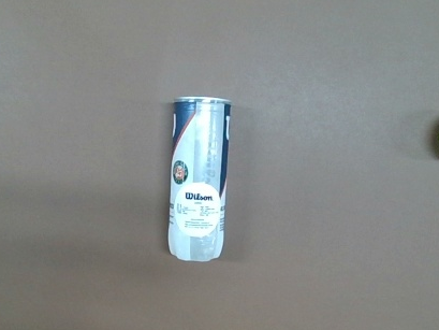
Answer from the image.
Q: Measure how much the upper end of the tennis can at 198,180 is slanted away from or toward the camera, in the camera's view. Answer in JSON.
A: {"direction": "toward", "degrees": 5}
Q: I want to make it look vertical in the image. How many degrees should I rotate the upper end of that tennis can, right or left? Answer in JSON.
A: {"turn": "left", "degrees": 2}
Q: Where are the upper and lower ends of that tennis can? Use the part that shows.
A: 201,96 and 195,261
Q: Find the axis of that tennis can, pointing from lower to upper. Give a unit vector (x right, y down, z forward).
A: x=0.05, y=-1.00, z=-0.05
